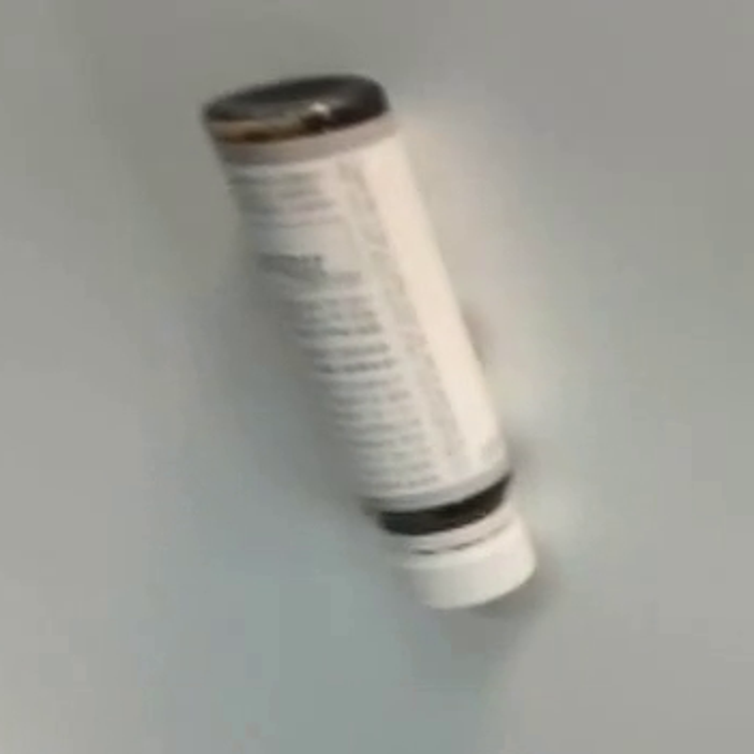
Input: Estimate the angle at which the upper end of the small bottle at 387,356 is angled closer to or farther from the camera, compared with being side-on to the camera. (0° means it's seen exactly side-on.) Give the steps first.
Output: Ends: upper 276,81; lower 485,601
Axis, lower to upper (right, down, forward): (-0.29, -0.90, -0.31)
Result: 18 degrees closer
